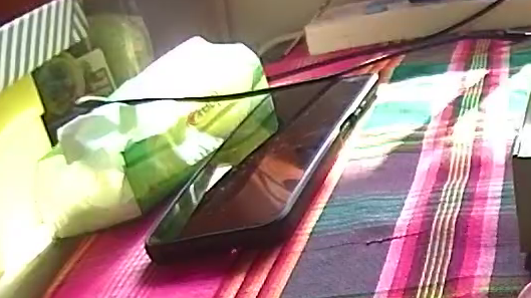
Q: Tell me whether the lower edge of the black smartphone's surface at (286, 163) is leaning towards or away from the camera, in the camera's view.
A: towards the camera
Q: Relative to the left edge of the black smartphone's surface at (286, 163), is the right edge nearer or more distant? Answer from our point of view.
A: nearer
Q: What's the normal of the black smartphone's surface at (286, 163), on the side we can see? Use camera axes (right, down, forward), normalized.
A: [-0.54, -0.81, -0.25]
